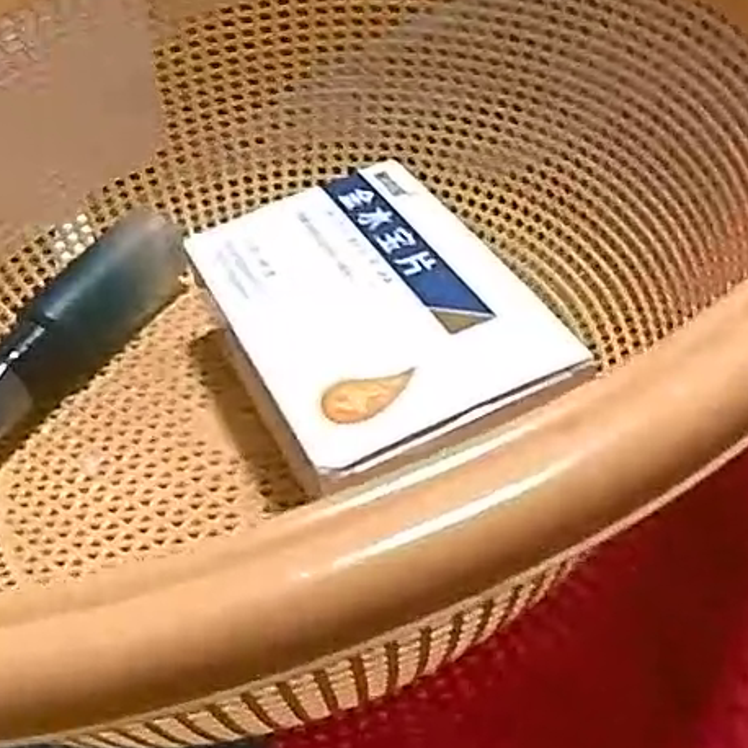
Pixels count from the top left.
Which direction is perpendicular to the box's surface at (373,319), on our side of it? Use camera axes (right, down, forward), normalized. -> (-0.17, -0.70, -0.69)
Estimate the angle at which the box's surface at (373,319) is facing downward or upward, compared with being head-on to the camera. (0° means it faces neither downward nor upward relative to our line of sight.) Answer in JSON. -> {"direction": "up", "degrees": 48}
